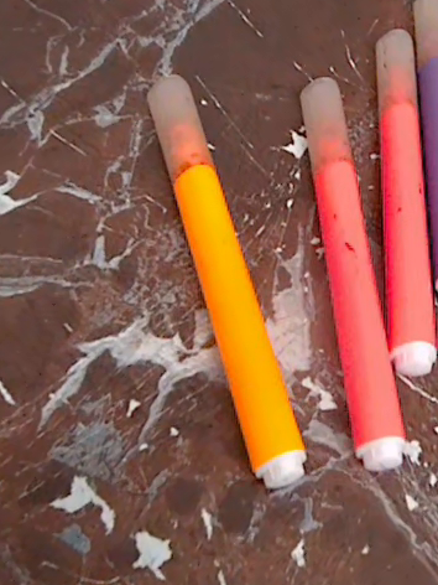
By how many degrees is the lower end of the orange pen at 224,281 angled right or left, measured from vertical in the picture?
right by 17°
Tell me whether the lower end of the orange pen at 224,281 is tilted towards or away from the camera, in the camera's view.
towards
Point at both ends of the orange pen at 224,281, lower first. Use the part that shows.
286,487 and 163,77
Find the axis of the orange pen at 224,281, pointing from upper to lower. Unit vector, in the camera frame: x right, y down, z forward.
[0.28, 0.87, -0.40]
